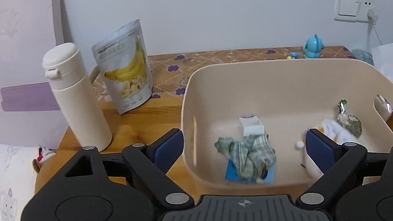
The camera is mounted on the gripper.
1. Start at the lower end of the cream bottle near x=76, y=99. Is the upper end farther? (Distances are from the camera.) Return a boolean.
false
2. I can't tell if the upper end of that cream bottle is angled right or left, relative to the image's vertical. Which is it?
left
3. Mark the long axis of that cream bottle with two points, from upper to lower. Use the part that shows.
x=56, y=46 and x=101, y=151
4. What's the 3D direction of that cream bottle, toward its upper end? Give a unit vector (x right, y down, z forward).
x=-0.08, y=-0.75, z=-0.66
